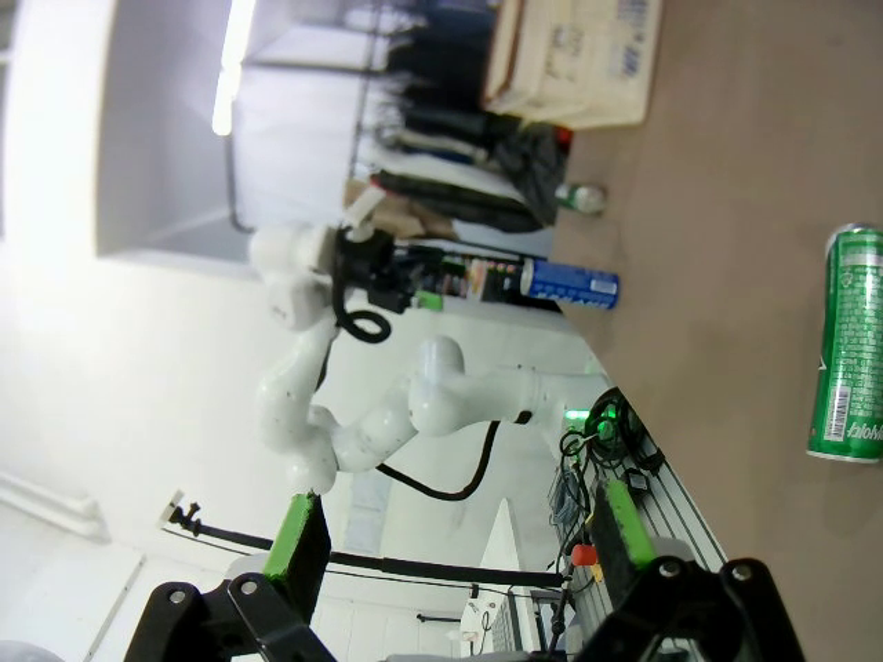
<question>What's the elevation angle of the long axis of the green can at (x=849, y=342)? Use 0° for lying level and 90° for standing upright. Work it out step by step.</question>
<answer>Ends: upper (x=847, y=224); lower (x=837, y=460)
Axis, lower to upper (right, down, forward): [0.16, -0.98, 0.11]
Up: [-0.98, -0.16, -0.08]
Result: 0°</answer>
